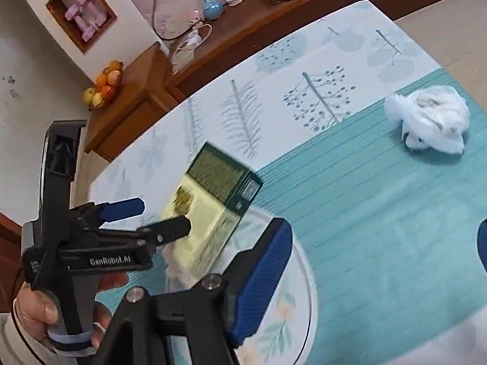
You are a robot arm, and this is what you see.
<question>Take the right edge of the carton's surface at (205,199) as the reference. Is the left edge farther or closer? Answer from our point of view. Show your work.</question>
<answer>Normal (right, down, forward): x=-0.56, y=-0.44, z=-0.70
Result: farther</answer>
